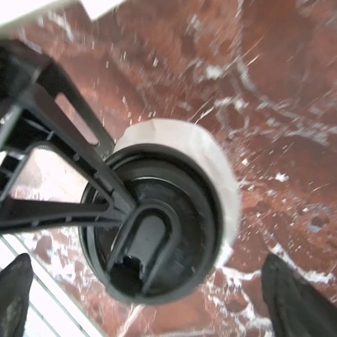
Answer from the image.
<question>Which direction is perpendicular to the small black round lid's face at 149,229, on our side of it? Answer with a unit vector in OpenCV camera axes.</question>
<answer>x=0.09, y=0.13, z=-0.99</answer>
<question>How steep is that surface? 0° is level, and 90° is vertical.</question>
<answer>2°.</answer>
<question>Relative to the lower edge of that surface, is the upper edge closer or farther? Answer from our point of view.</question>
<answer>Closer.</answer>
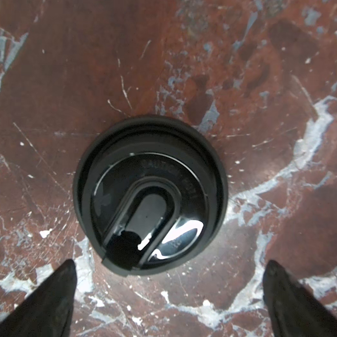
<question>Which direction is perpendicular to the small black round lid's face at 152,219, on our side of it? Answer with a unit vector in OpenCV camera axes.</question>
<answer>x=0.02, y=0.29, z=-0.96</answer>
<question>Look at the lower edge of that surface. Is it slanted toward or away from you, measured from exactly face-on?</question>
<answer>Away from me.</answer>
